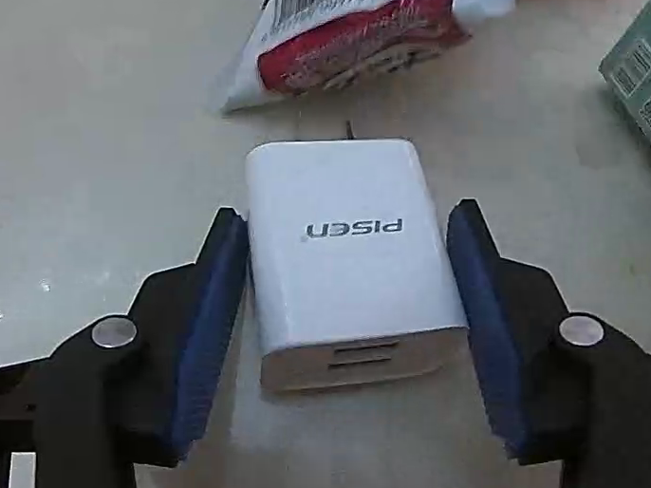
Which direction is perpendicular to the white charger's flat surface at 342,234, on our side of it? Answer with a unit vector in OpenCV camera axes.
x=-0.03, y=-0.54, z=-0.84
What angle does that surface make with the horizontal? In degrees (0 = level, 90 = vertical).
12 degrees
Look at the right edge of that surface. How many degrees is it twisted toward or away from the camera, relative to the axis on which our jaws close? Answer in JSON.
{"direction": "toward", "degrees": 1}
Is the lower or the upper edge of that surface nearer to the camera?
Lower
